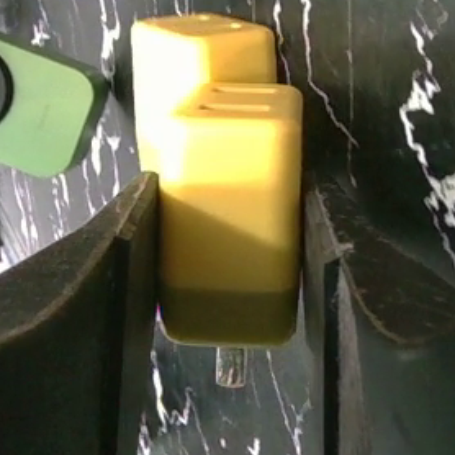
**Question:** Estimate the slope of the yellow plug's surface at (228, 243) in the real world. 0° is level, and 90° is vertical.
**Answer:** 60 degrees

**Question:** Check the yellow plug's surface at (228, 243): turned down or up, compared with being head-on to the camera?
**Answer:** Down

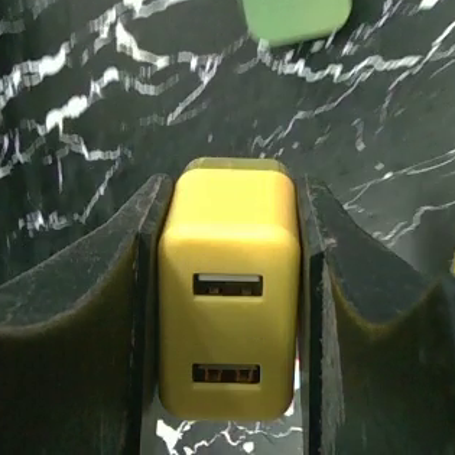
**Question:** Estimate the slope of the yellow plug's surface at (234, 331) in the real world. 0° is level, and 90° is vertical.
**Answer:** 38 degrees

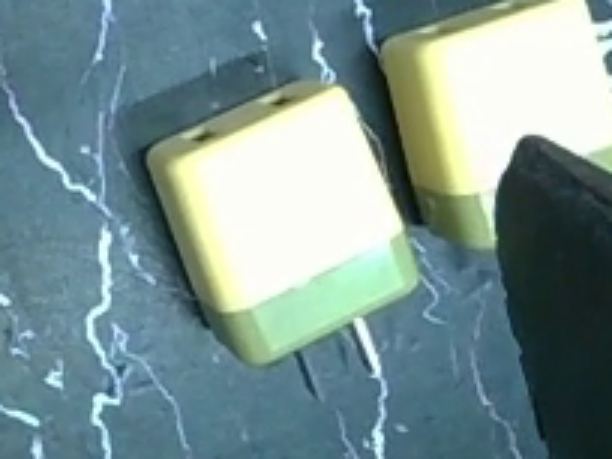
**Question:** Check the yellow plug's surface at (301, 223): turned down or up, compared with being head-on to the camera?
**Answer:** Down

